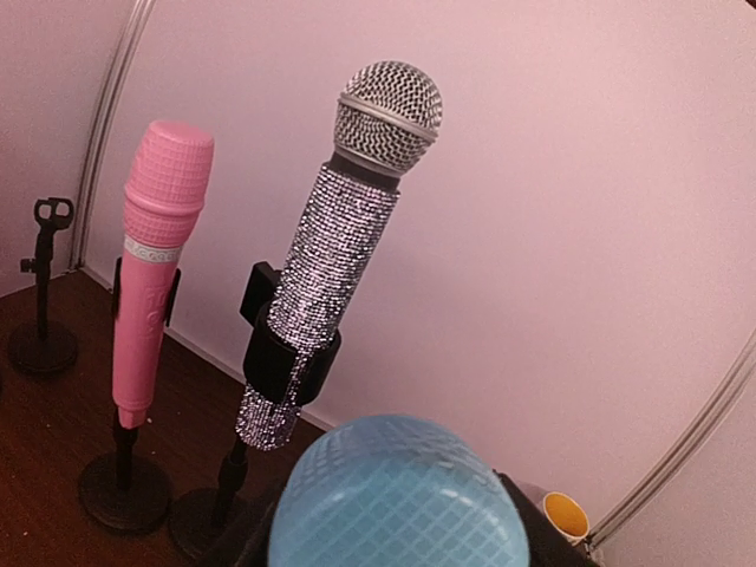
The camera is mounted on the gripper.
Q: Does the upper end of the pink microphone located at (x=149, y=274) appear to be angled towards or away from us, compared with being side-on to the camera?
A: Towards
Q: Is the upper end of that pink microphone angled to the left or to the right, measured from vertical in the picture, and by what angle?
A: 10 degrees right
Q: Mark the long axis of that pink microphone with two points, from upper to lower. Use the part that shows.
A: (x=187, y=125) and (x=131, y=428)
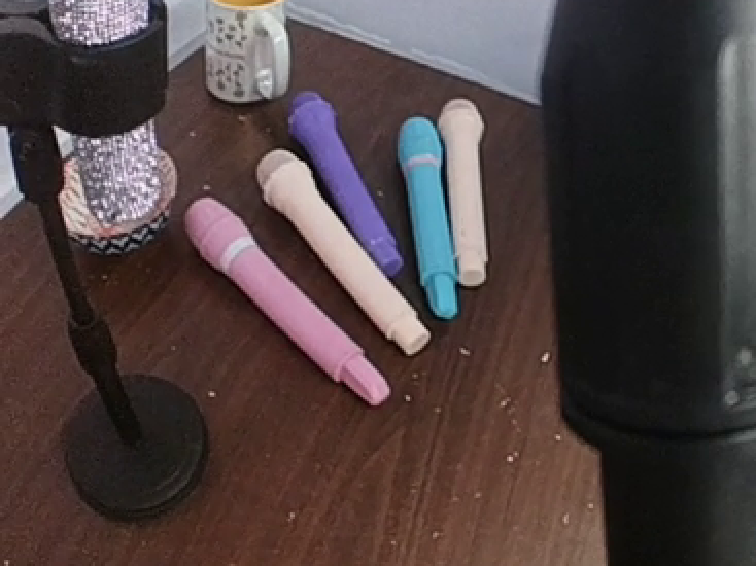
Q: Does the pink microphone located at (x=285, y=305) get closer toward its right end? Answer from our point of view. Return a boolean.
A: True
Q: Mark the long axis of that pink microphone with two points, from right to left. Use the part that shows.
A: (x=385, y=398) and (x=190, y=206)
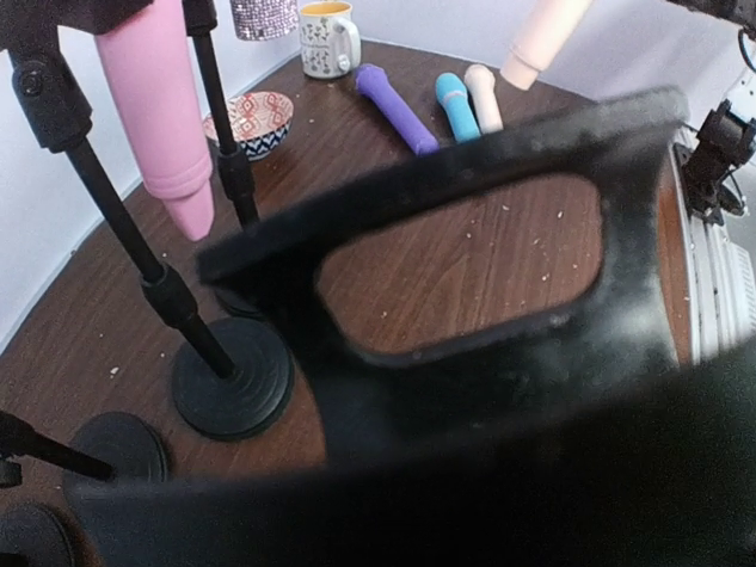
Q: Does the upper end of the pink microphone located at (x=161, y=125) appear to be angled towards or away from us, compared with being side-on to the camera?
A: Towards
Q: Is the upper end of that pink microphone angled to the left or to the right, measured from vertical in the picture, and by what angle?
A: 16 degrees left
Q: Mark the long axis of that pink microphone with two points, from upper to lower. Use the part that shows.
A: (x=133, y=6) and (x=198, y=239)
